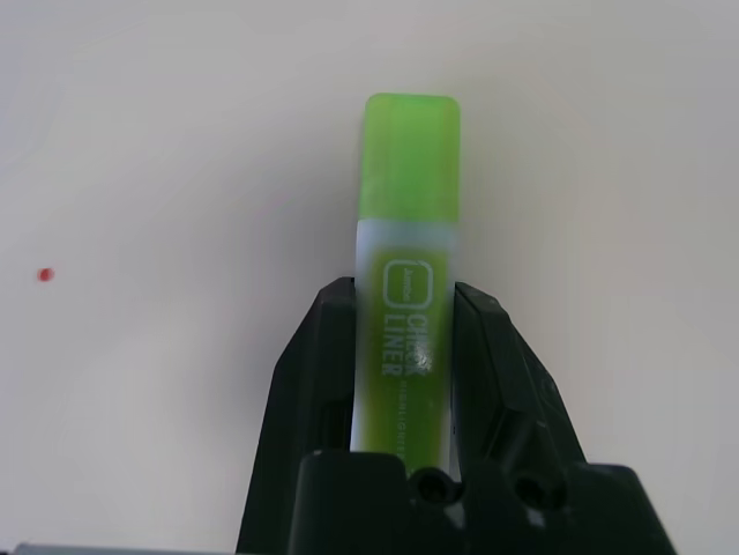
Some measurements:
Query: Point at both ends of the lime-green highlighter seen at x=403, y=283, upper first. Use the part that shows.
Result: x=404, y=93 and x=401, y=473
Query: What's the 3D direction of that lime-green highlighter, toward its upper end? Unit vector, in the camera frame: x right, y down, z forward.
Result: x=0.01, y=-1.00, z=0.06
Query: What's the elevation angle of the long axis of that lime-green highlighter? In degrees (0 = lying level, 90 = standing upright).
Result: 2°
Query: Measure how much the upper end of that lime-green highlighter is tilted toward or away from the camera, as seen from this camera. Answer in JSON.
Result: {"direction": "away", "degrees": 3}
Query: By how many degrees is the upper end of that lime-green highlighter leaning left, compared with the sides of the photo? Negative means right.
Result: -1
